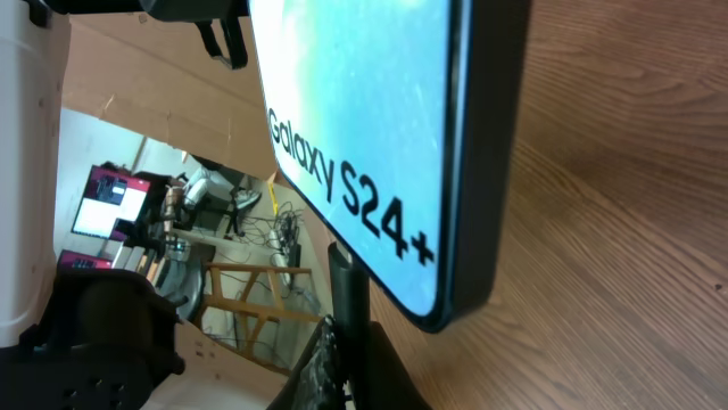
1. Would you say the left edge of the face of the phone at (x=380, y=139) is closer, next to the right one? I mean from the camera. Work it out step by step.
Normal (right, down, forward): (-0.88, 0.23, -0.43)
Result: No.
